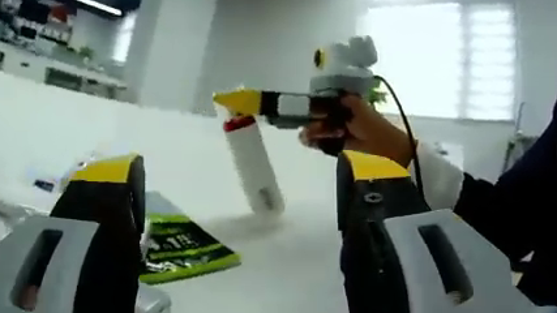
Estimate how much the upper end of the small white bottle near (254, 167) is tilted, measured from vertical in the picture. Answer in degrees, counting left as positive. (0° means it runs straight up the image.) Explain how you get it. Ends: upper (237, 116); lower (271, 217)
Result: 19
